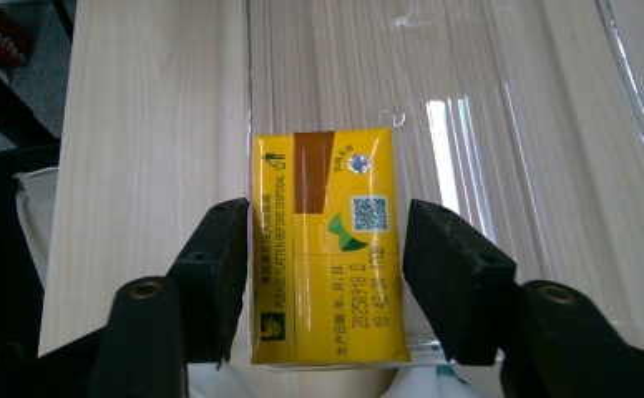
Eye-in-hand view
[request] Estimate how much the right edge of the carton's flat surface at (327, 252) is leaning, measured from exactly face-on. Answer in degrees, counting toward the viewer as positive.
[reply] 0
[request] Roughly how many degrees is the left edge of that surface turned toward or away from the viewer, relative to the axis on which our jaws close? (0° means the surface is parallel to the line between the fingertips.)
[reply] Away from the viewer by 6°.
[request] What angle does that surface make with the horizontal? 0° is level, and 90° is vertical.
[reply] 1°.
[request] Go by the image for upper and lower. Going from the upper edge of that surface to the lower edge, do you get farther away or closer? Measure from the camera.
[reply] Closer.
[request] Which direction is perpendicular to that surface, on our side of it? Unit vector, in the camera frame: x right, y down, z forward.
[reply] (-0.01, -0.28, -0.96)
